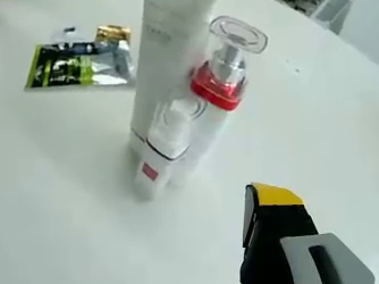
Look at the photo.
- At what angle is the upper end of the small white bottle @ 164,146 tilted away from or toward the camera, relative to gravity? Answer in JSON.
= {"direction": "away", "degrees": 6}
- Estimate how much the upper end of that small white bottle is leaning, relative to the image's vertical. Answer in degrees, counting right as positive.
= 21
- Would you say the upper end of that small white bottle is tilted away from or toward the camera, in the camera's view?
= Toward.
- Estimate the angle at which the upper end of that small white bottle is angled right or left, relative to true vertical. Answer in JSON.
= {"direction": "left", "degrees": 1}
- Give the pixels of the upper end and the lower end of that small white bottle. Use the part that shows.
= 183,93 and 142,197
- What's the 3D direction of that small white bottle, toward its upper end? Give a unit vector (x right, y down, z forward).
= (0.30, -0.65, -0.70)
